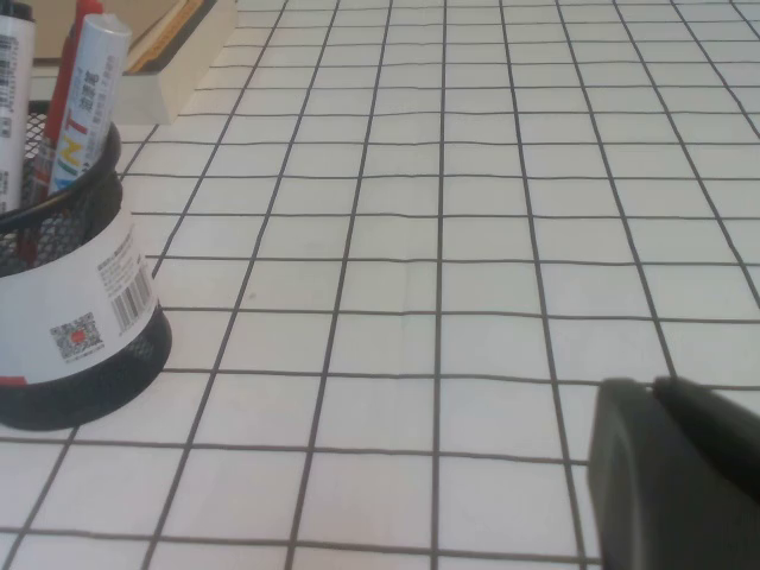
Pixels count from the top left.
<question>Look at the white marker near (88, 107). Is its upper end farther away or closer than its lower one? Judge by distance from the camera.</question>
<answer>closer</answer>
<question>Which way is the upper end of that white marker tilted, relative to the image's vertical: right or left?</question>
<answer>right</answer>
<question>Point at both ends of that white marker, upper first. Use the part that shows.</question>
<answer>(112, 14) and (64, 197)</answer>
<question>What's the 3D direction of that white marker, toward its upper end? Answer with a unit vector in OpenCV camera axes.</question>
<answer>x=0.43, y=-0.78, z=-0.46</answer>
